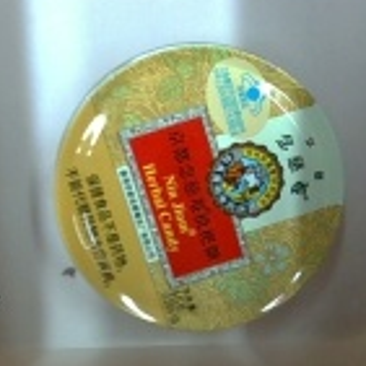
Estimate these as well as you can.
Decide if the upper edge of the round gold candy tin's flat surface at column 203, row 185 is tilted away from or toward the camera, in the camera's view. Toward
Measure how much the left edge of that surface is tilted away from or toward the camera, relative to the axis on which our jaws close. 0 deg
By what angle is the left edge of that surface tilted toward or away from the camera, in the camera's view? 6 deg toward
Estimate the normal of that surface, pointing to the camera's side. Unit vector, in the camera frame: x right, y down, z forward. [0.07, 0.15, -0.99]
